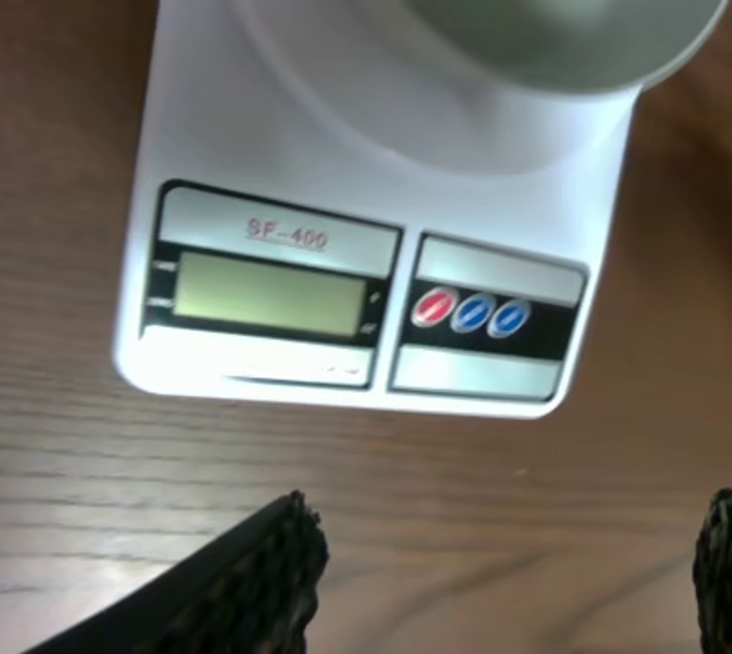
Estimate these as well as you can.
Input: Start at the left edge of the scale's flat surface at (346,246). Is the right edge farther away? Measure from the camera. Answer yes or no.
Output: Yes
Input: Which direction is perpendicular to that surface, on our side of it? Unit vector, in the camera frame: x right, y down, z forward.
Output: (0.23, 0.26, -0.94)
